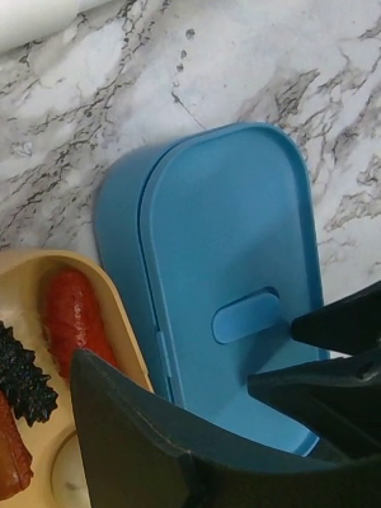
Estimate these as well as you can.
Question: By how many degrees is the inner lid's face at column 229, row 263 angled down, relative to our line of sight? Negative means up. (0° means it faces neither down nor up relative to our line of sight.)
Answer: 7

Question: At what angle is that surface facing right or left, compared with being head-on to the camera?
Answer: 46 degrees right

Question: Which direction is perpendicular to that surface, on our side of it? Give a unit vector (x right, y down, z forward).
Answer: (0.67, 0.07, -0.74)

